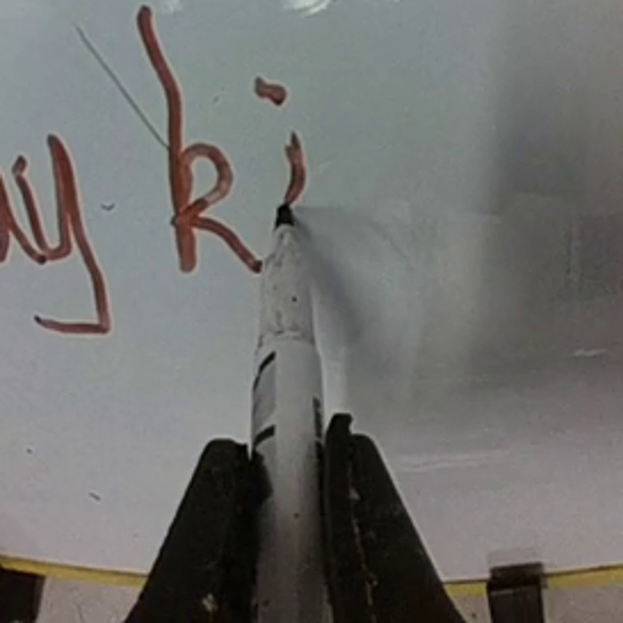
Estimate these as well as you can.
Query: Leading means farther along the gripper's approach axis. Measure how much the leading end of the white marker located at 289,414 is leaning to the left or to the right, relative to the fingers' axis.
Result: 1 degree left
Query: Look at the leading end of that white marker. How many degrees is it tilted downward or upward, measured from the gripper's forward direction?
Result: 12 degrees down
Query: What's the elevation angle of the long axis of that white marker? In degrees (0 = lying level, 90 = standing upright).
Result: 34 degrees
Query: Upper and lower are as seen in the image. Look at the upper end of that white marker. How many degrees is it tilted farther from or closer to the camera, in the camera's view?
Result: 56 degrees farther
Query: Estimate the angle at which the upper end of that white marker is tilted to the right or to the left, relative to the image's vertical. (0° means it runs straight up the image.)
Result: 1 degree left
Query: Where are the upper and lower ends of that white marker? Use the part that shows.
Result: 284,206 and 293,622
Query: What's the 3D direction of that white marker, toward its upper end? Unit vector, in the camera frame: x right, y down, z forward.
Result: (-0.04, -0.53, 0.85)
